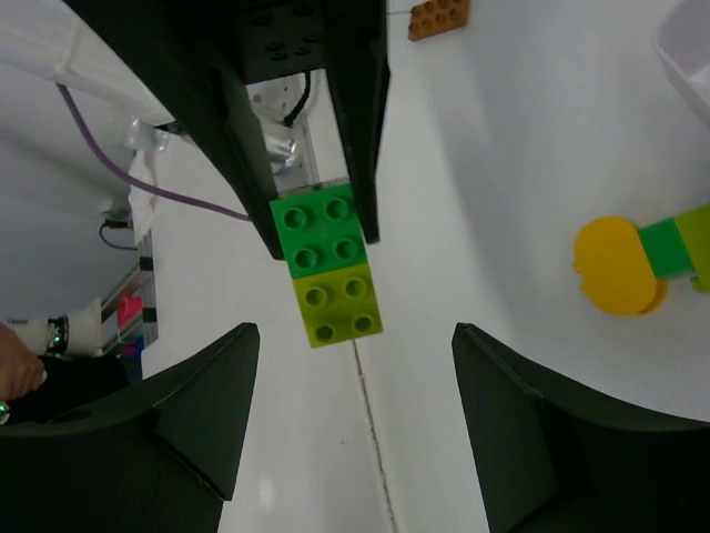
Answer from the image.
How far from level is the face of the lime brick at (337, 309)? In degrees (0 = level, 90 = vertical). 52 deg
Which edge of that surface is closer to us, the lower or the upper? The upper edge
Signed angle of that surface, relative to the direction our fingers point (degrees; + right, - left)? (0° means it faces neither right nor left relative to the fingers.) 5
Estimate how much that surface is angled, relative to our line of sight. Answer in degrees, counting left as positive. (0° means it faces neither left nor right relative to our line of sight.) -2
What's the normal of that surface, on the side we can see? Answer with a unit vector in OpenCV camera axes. [0.06, 0.23, -0.97]
